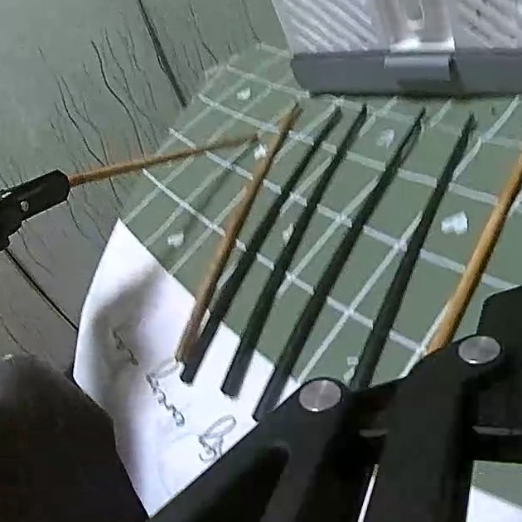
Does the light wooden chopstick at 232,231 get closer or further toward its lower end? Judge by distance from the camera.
Closer.
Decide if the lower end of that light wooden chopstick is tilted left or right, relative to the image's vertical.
Left.
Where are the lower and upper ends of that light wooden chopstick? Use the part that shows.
180,362 and 298,104
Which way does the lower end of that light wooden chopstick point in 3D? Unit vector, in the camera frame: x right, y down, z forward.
(-0.35, 0.80, -0.49)
